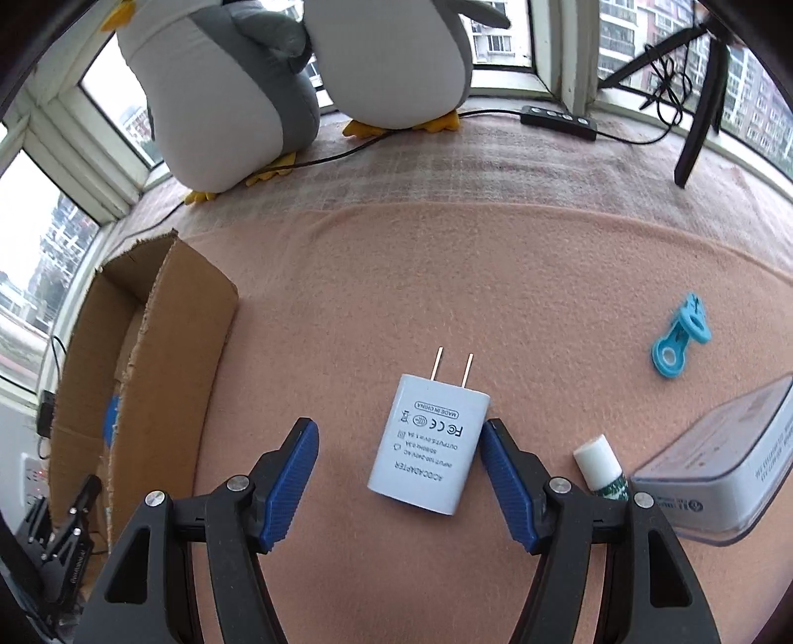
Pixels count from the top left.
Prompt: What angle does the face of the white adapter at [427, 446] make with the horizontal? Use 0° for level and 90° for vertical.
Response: 4°

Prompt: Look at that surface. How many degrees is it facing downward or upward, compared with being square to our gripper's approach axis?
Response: 33° upward

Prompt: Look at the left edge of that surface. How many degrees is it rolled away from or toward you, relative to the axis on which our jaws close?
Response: 11° away from me

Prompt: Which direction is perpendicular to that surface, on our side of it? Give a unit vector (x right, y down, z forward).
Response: (-0.20, -0.38, -0.90)

